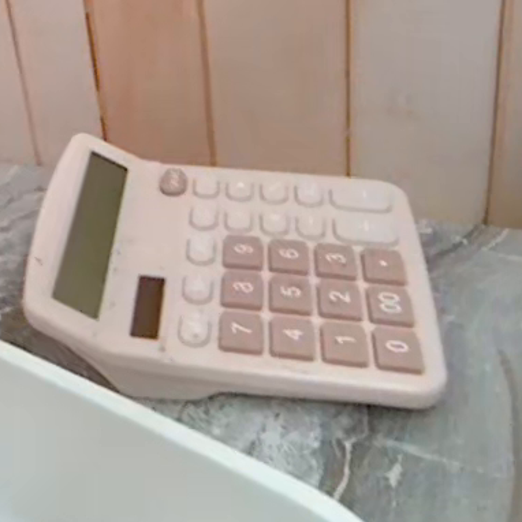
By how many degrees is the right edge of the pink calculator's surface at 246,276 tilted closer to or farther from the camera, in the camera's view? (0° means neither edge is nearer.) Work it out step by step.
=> Normal (right, down, forward): (0.09, -0.76, -0.64)
Result: 7° farther
